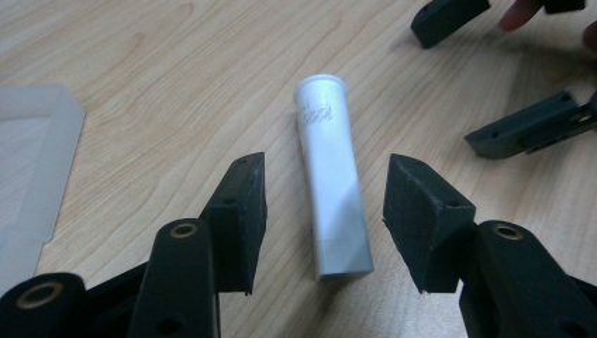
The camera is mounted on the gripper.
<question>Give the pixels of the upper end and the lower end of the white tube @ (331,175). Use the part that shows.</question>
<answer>(315,75) and (347,278)</answer>
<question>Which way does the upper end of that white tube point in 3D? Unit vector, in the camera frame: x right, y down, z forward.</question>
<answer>[-0.09, -0.89, 0.45]</answer>
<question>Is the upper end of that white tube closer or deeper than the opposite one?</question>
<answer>Deeper</answer>
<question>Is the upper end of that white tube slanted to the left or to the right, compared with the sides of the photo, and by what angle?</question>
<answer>9 degrees left</answer>
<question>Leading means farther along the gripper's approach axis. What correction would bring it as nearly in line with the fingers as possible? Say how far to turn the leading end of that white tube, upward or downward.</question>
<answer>Turn it 46 degrees down</answer>
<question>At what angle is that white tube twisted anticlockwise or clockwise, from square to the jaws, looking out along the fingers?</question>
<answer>7 degrees anticlockwise</answer>
